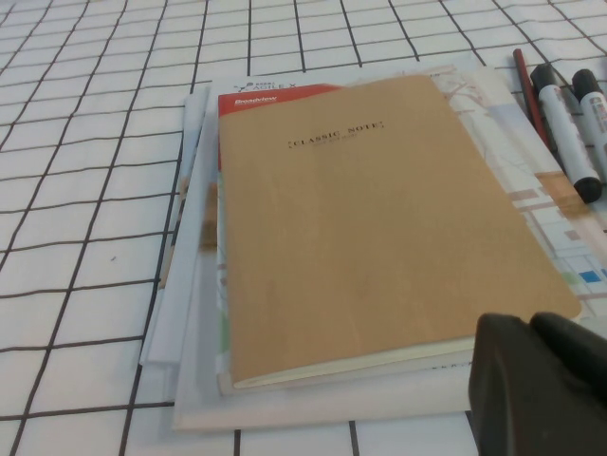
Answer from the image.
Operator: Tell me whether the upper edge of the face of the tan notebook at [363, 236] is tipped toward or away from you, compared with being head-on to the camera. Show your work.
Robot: Normal (right, down, forward): (-0.13, -0.73, -0.67)
Result: away
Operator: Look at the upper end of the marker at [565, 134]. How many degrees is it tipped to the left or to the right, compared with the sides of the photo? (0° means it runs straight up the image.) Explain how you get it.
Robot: Ends: upper [537, 66]; lower [592, 201]
Result: left by 22 deg
